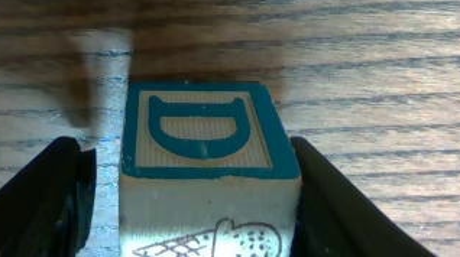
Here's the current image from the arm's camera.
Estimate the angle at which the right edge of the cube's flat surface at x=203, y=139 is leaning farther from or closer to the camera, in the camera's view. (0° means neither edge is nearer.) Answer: 3° farther
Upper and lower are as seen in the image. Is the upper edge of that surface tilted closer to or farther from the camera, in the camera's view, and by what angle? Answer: 50° farther
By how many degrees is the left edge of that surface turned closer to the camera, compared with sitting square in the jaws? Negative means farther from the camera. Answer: -1
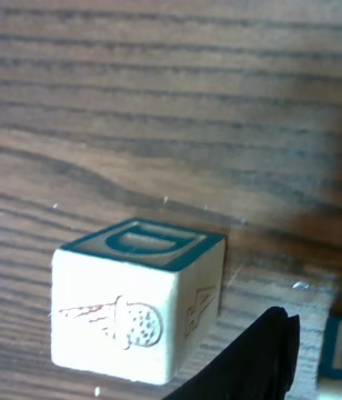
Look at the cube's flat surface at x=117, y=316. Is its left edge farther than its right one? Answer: Yes
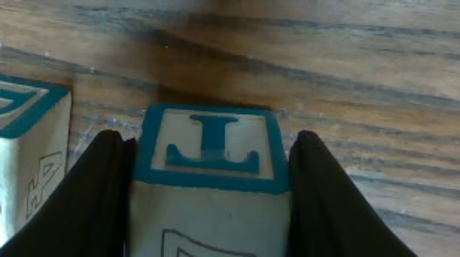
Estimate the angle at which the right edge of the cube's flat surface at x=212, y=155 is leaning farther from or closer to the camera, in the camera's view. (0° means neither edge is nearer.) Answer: 7° farther
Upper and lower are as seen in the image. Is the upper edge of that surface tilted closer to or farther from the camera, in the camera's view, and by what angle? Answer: 57° farther
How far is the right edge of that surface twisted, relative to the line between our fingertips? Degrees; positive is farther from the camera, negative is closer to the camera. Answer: 2
